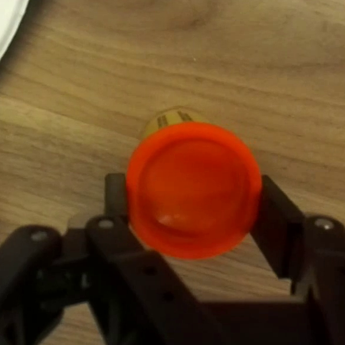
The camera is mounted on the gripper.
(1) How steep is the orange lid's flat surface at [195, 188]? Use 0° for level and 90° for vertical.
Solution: 3°
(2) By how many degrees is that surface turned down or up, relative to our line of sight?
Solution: down by 22°
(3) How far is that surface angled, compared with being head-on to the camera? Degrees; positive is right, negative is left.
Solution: 6
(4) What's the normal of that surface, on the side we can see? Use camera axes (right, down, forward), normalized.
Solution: (0.05, 0.34, -0.94)
